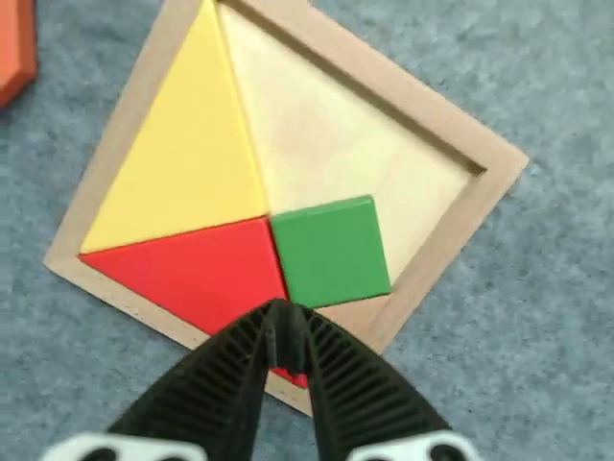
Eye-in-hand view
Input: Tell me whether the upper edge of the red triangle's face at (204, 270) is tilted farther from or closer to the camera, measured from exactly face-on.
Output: closer
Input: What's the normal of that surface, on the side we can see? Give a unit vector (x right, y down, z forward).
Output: x=-0.06, y=0.29, z=-0.96
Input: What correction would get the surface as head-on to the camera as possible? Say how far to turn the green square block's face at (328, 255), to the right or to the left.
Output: 0 degrees
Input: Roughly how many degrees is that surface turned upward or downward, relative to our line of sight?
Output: 19 degrees down
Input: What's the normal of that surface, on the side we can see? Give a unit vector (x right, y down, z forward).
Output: x=-0.05, y=0.27, z=-0.96
